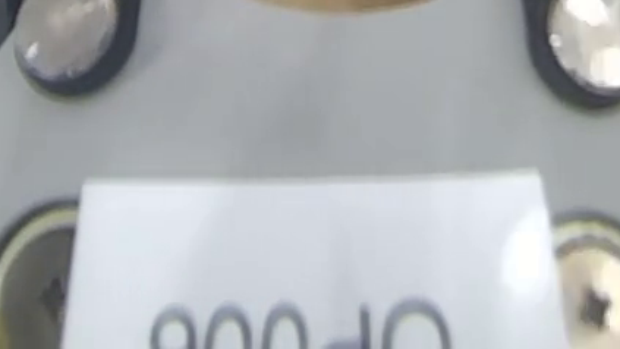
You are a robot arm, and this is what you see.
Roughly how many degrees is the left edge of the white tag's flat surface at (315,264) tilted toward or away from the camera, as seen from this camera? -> Away from the camera by 1°.
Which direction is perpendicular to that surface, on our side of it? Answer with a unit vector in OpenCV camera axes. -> x=-0.03, y=-0.06, z=-1.00
